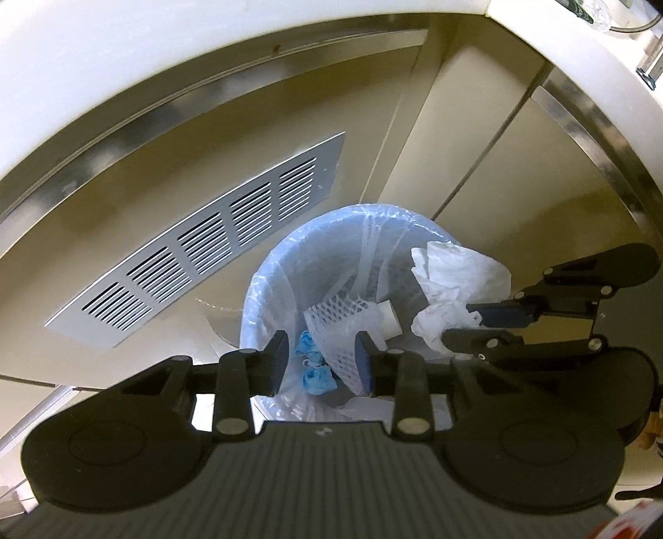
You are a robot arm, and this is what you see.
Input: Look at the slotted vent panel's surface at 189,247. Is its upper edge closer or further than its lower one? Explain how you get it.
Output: Normal (right, down, forward): x=0.64, y=0.74, z=-0.20
Result: Closer
